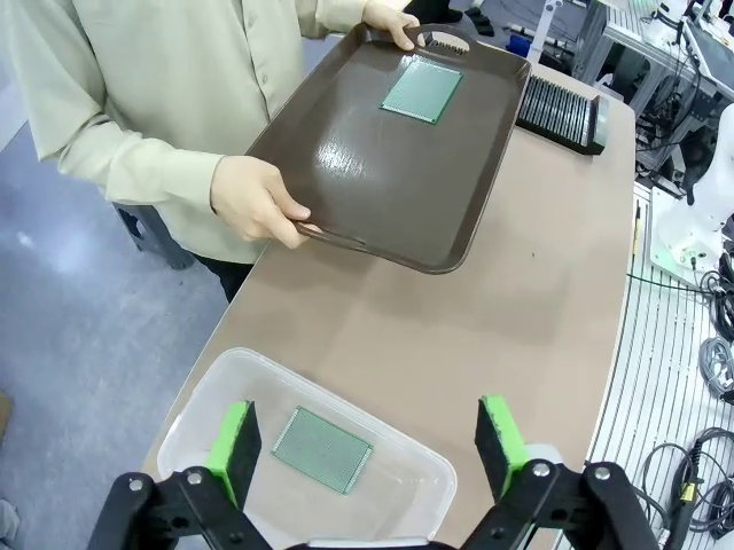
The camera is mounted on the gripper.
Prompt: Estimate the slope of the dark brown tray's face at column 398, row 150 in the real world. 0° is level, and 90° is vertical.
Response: 6 degrees

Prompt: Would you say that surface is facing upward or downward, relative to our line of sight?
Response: upward

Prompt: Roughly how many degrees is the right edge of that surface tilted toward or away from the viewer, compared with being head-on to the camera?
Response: toward the viewer by 2 degrees

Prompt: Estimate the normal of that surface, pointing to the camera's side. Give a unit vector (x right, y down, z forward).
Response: (-0.08, -0.40, -0.91)

